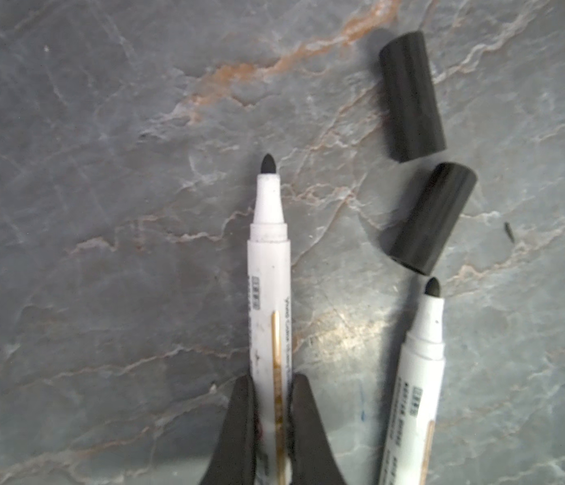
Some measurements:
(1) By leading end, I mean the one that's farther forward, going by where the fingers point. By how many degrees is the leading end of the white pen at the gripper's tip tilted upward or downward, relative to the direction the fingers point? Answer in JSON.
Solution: {"direction": "up", "degrees": 65}
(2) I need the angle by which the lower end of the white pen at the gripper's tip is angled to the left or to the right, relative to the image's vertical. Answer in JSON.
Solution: {"direction": "right", "degrees": 1}
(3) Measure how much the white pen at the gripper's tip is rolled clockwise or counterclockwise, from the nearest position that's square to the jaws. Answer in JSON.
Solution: {"direction": "CCW", "degrees": 1}
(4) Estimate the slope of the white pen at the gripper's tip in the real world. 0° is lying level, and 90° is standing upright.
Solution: 5 degrees
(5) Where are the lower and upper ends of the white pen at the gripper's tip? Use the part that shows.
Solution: column 272, row 484 and column 267, row 154
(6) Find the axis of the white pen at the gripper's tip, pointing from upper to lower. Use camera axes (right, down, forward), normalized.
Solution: (0.01, 1.00, 0.05)
